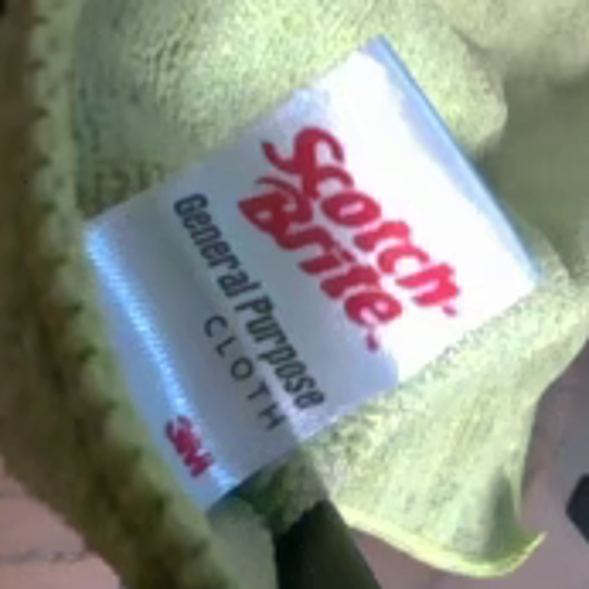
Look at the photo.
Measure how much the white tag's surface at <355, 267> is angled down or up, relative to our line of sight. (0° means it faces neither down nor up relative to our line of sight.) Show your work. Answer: Normal (right, down, forward): (0.46, -0.18, -0.87)
Result: Up by 14°
